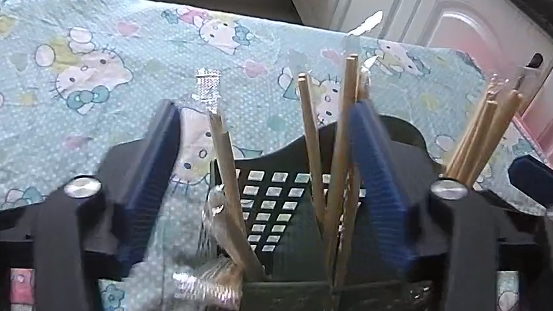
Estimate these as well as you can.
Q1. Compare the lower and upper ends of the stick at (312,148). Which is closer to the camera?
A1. The upper end

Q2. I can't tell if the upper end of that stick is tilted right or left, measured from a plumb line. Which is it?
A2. Left

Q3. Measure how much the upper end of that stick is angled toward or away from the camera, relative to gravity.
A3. 5 deg away from the camera

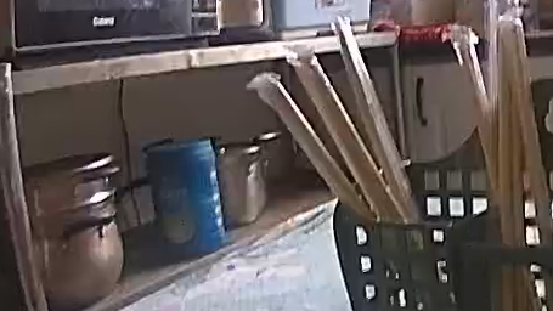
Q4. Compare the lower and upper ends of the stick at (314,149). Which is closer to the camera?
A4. The upper end

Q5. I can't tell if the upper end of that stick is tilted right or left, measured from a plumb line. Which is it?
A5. Left

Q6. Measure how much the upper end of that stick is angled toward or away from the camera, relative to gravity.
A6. 17 deg toward the camera

